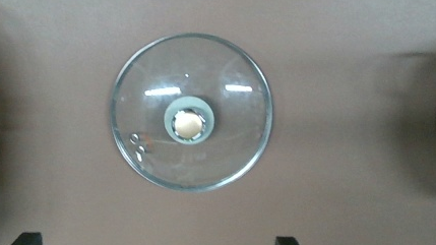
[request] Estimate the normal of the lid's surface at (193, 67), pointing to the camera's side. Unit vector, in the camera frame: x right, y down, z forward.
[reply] x=0.05, y=0.23, z=-0.97
